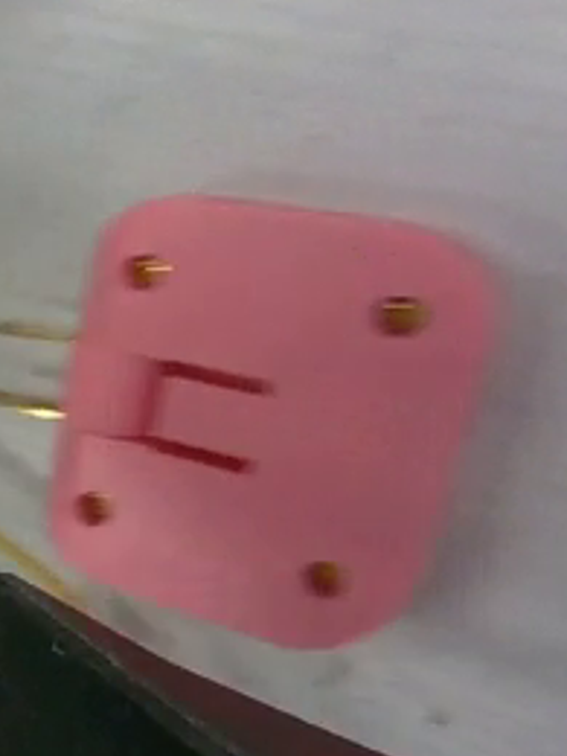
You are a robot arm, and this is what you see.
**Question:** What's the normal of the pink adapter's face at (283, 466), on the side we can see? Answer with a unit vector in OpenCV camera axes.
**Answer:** (-0.24, 0.11, -0.96)

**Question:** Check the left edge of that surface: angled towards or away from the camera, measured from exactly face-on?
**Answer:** away

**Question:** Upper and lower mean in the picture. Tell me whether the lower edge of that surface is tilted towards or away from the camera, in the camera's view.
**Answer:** away

